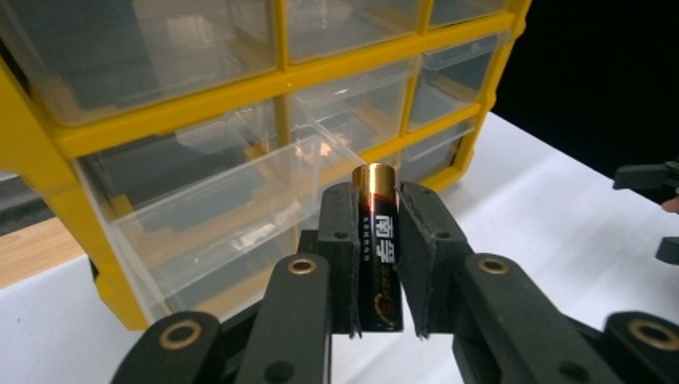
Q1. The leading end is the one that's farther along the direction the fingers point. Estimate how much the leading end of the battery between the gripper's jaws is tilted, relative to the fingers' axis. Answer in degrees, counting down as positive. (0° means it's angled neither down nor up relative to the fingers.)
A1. -64

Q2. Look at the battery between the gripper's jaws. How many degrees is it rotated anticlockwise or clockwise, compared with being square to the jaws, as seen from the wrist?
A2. 2 degrees anticlockwise

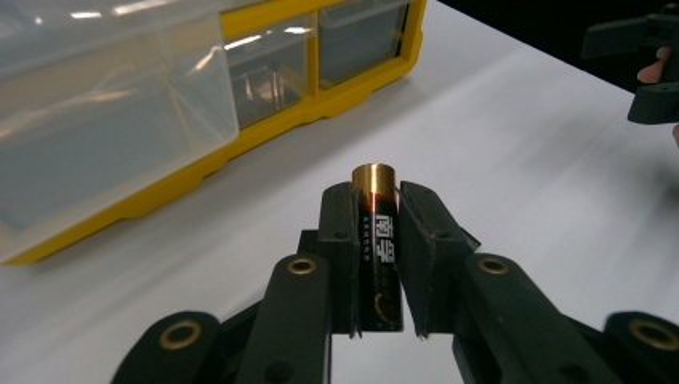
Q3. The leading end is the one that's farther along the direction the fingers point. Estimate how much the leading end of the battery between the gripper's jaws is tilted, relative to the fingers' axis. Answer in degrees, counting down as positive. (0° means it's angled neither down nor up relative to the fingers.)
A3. -56

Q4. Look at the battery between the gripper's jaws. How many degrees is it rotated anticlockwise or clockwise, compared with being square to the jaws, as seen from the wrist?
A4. 1 degree anticlockwise

